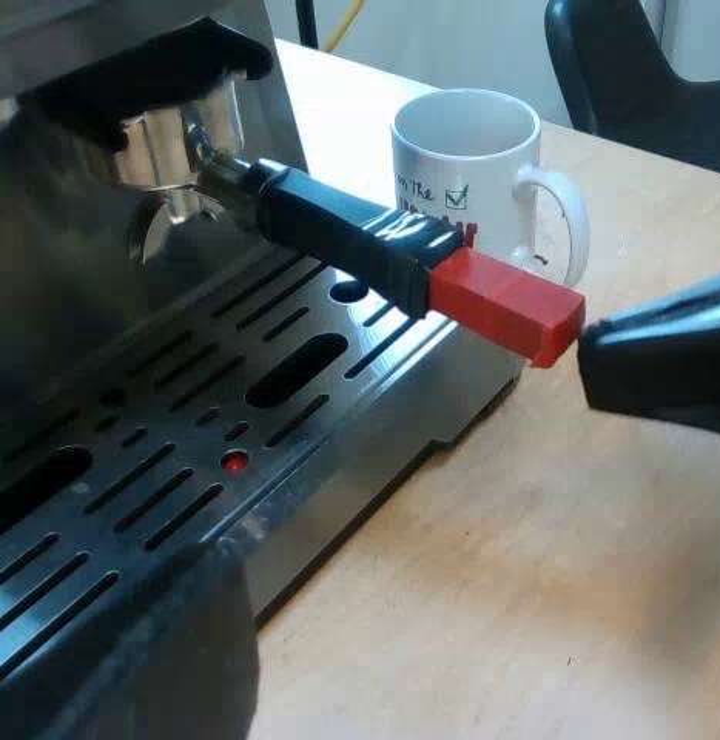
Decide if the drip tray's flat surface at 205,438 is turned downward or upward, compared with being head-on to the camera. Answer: up
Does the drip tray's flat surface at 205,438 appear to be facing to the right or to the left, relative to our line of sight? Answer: left
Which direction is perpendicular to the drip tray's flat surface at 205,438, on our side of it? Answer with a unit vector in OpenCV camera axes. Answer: [-0.09, -0.76, -0.65]
